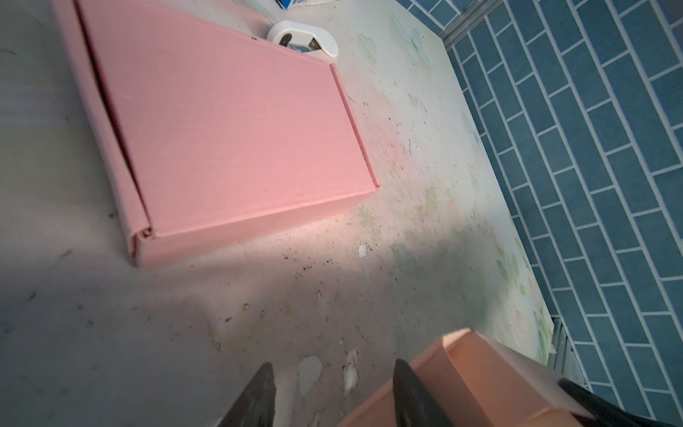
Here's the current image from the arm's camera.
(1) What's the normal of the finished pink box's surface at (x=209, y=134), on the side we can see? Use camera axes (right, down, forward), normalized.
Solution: x=0.65, y=-0.33, z=-0.68
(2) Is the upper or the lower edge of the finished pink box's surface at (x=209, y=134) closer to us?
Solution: the lower edge
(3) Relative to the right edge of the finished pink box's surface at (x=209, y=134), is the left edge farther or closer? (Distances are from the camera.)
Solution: closer
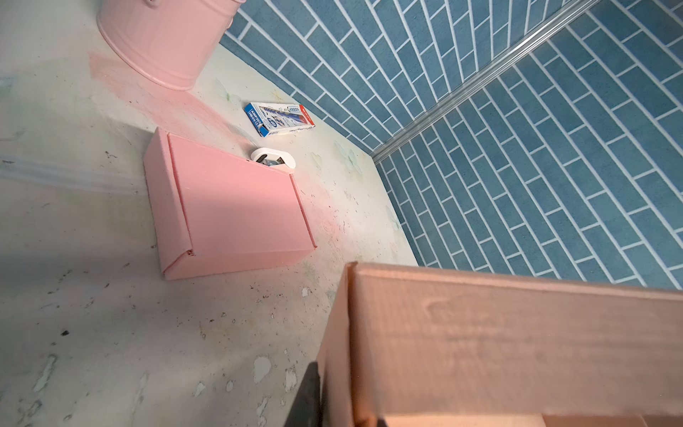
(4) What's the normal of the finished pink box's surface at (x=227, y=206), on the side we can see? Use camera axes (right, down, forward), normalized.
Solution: x=0.78, y=-0.46, z=-0.42
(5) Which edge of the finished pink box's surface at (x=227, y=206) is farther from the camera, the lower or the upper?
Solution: the upper edge
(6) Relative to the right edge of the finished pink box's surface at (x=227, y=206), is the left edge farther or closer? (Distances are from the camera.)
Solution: closer
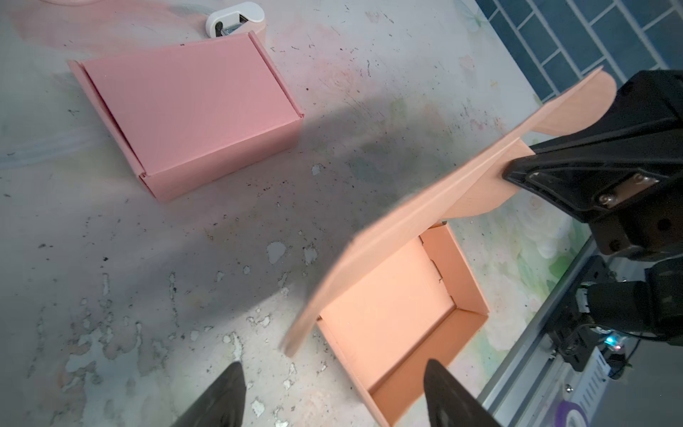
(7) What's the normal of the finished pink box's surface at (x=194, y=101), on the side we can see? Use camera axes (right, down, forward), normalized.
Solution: x=0.37, y=-0.33, z=-0.87
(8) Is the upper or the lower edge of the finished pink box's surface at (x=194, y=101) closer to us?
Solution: the lower edge
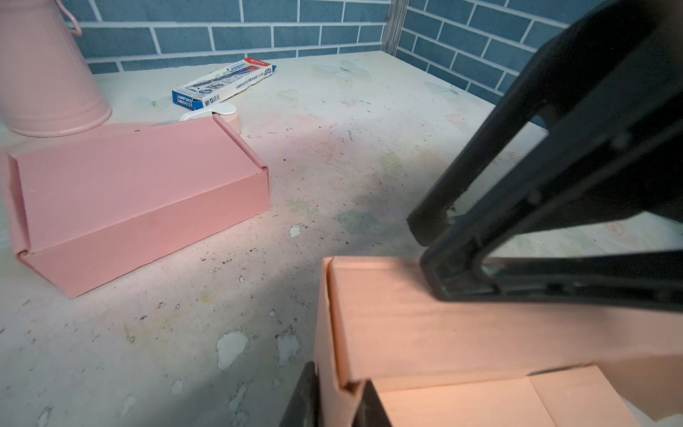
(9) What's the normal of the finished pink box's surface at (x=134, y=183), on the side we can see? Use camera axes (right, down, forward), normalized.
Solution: x=0.17, y=-0.70, z=-0.69
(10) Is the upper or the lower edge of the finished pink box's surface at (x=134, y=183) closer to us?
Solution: the lower edge
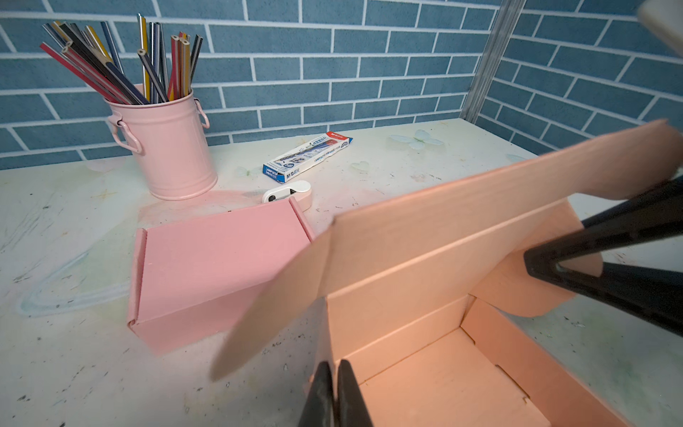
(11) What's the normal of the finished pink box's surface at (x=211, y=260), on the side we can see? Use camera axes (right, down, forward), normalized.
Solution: x=0.09, y=-0.78, z=-0.61
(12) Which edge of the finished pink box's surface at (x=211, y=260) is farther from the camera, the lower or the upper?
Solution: the upper edge
